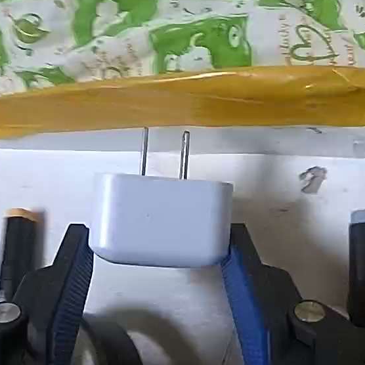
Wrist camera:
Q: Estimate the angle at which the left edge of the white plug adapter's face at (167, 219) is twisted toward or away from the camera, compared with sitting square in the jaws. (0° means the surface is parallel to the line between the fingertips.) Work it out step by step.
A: Normal (right, down, forward): (0.09, -0.15, -0.98)
Line between the fingertips: (1.00, 0.00, 0.06)
Result: 2° toward the camera
